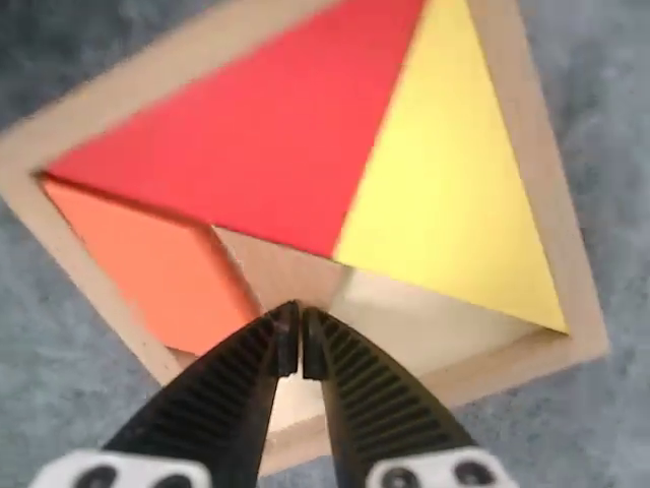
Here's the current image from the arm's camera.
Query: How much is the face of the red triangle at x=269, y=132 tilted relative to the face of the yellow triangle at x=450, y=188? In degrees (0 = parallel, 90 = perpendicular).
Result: 1°
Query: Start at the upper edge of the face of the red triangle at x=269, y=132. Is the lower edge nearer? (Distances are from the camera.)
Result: no
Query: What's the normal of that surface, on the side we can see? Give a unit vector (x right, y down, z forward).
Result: (0.05, 0.42, -0.91)
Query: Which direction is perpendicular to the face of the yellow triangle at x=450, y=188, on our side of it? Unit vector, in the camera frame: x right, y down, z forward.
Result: (0.04, 0.44, -0.90)
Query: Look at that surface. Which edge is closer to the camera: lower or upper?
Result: the upper edge
